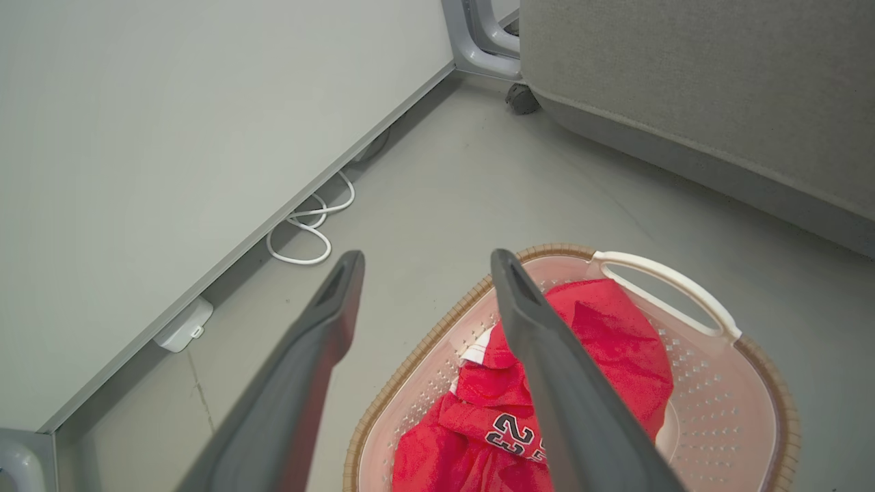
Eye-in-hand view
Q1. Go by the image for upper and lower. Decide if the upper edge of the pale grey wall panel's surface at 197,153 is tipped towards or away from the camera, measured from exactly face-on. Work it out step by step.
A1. Normal (right, down, forward): (0.70, 0.48, -0.52)
Result: Towards

